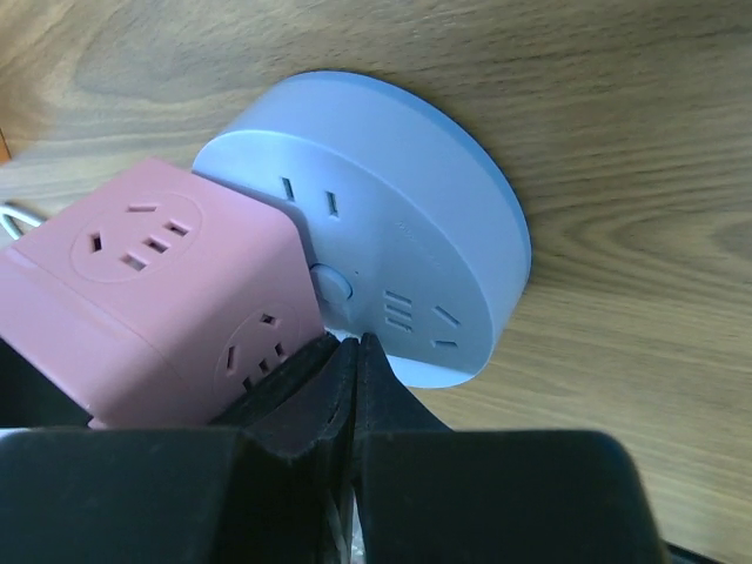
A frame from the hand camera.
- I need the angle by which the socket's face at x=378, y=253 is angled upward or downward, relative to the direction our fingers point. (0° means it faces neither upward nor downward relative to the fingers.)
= Upward by 2°.
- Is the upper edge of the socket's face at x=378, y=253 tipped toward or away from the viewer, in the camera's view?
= Toward the viewer.
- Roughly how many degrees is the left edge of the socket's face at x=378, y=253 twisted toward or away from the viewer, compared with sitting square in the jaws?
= Away from the viewer by 29°.
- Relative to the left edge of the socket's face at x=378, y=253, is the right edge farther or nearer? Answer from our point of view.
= Nearer.
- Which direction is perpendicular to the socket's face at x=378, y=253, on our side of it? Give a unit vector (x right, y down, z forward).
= (-0.49, 0.65, -0.58)
